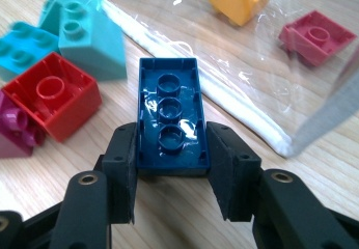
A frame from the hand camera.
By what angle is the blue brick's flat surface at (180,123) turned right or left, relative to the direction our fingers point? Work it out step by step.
Normal (right, down, forward): x=0.09, y=-0.46, z=-0.88
Fingers: x=-0.11, y=-0.31, z=0.94
Result: Left by 2°

